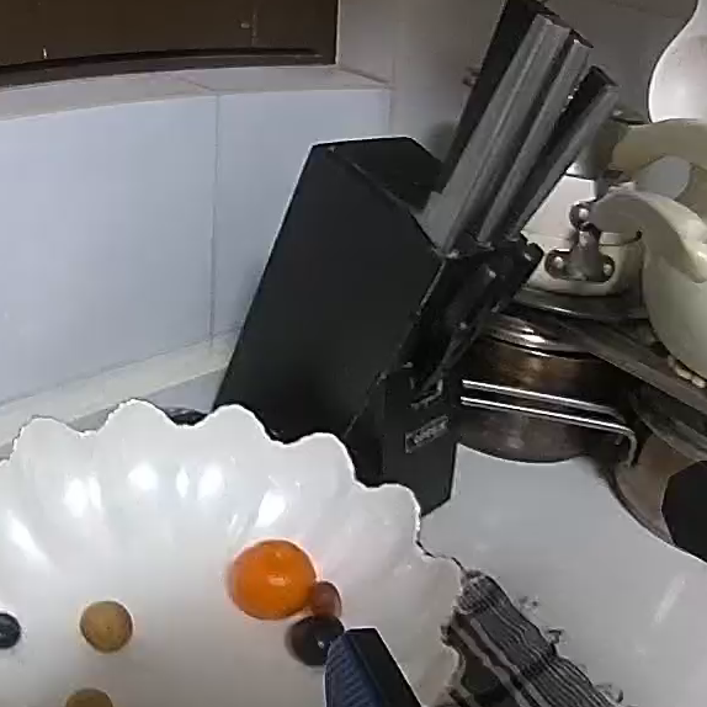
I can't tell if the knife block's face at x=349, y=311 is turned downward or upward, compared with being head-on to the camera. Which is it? down
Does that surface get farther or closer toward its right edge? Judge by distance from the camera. closer
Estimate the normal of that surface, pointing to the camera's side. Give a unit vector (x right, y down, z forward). [-0.68, 0.24, -0.70]
